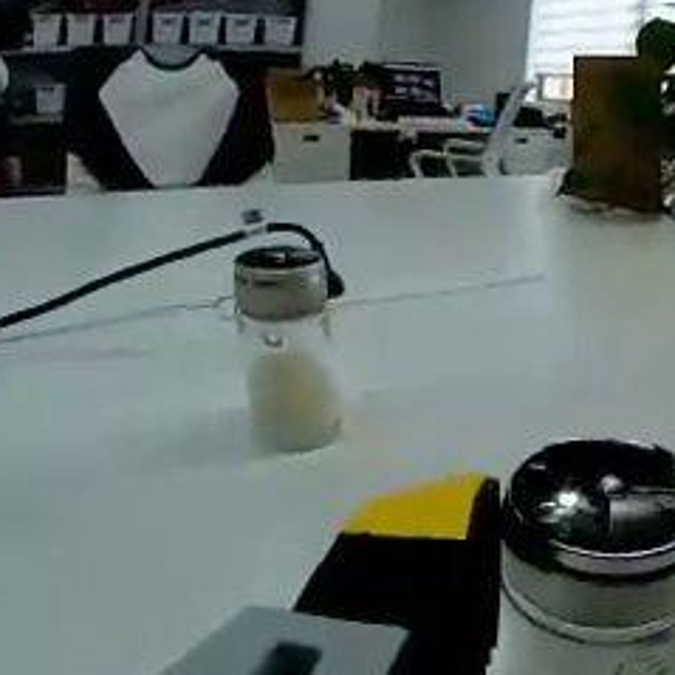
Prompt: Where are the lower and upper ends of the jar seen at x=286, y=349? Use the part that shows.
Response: x=301, y=450 and x=278, y=246

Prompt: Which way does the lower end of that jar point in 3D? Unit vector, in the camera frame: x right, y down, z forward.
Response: x=0.05, y=0.92, z=0.39

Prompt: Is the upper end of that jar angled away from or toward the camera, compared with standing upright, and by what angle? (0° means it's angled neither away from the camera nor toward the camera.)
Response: 0 degrees.

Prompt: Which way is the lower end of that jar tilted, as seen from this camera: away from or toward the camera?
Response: Away.

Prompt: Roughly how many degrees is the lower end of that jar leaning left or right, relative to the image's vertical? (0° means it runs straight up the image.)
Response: 6 degrees right.

